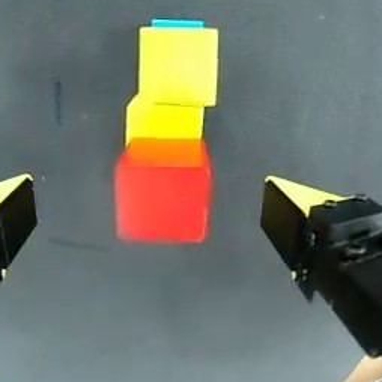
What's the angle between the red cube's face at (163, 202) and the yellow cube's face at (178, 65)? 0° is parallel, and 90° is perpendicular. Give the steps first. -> Normal (right, down, forward): x=0.03, y=0.44, z=-0.90
Other normal: x=0.03, y=0.43, z=-0.90
Result: 0 degrees
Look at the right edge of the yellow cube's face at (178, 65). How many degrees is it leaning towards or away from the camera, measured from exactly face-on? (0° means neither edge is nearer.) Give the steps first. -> Normal (right, down, forward): x=0.03, y=0.43, z=-0.90
Result: 0 degrees
